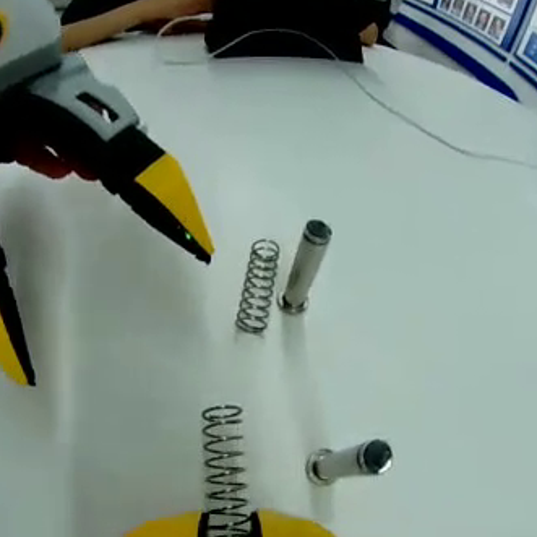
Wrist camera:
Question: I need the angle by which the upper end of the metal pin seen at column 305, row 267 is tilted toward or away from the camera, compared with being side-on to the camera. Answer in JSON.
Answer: {"direction": "toward", "degrees": 53}

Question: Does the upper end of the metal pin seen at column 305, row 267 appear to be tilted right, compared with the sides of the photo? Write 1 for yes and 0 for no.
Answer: 1

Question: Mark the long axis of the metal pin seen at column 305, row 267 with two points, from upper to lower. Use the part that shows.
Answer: column 321, row 221 and column 288, row 313

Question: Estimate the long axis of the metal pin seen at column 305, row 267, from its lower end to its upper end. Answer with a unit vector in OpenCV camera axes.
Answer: [0.12, -0.58, -0.80]

